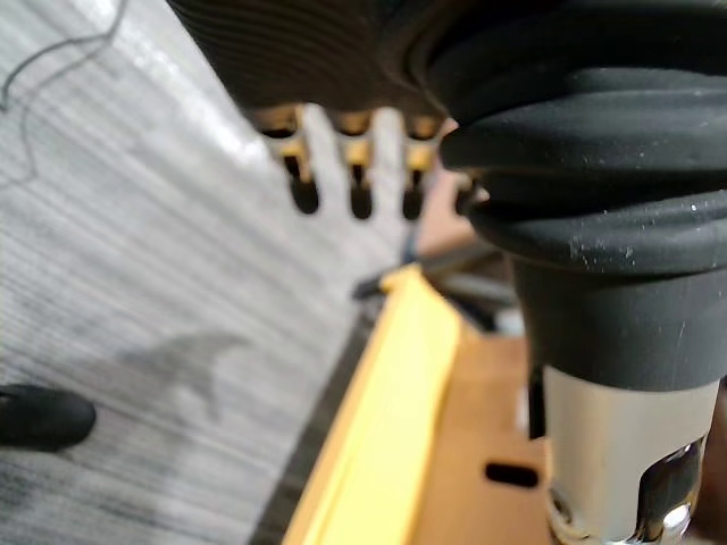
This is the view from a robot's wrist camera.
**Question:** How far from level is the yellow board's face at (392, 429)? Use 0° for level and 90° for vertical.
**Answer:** 6°

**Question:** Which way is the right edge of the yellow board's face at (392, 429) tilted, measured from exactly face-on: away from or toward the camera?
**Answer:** away from the camera

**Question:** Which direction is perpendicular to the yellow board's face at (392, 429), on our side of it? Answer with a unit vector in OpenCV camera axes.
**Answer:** (0.55, -0.28, -0.79)

